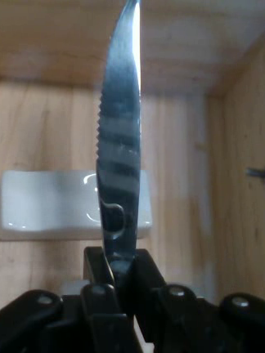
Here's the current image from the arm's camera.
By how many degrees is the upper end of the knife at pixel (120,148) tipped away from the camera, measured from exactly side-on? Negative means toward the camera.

-10

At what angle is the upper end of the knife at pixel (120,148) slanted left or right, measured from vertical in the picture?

right by 1°

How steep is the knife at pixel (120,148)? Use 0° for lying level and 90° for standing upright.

36°

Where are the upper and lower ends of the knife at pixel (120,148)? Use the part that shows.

(124,0) and (118,287)

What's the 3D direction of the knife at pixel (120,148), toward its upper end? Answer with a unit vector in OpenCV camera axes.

x=0.02, y=-0.98, z=-0.22

